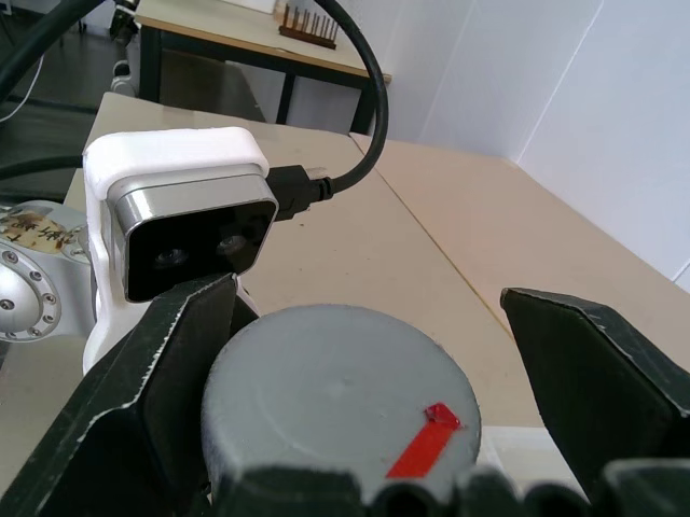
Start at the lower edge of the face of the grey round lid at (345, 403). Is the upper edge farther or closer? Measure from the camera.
farther
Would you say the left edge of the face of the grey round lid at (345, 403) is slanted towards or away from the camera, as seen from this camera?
towards the camera
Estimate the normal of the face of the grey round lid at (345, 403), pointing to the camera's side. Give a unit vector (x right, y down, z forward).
x=0.13, y=-0.77, z=-0.62
